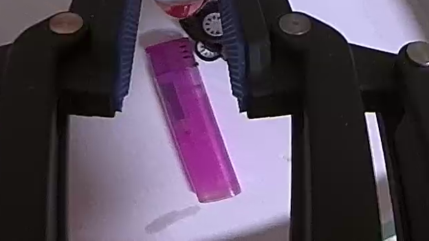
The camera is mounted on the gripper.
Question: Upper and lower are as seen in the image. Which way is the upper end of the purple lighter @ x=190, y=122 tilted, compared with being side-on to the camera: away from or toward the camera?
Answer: Toward

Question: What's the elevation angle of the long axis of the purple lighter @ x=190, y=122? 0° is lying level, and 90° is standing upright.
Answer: 2 deg

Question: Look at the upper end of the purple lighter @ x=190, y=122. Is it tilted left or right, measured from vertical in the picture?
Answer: Left

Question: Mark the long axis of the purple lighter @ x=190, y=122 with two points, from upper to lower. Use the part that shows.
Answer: x=164, y=41 and x=218, y=200

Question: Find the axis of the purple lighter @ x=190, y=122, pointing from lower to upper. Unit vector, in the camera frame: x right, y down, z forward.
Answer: (-0.30, -0.94, -0.18)

